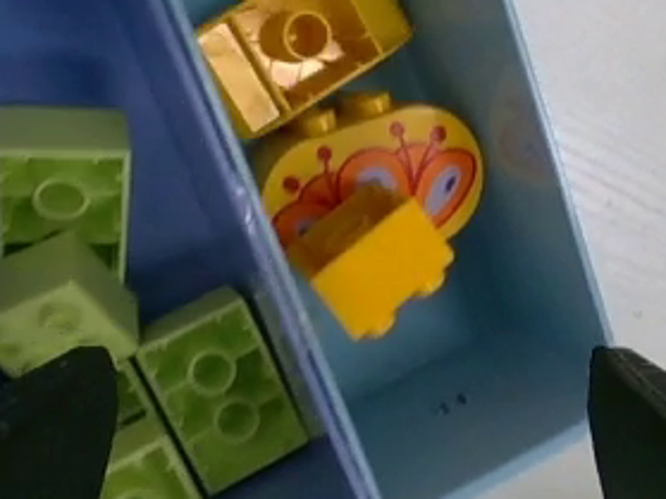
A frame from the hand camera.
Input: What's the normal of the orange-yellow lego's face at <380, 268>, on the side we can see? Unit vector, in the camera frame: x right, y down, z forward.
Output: x=0.27, y=0.21, z=-0.94
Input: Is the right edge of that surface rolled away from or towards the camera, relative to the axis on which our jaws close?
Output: away
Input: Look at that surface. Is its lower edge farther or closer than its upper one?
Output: farther
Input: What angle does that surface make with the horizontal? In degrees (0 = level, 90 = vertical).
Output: 3 degrees
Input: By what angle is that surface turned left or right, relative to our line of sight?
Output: right by 19 degrees
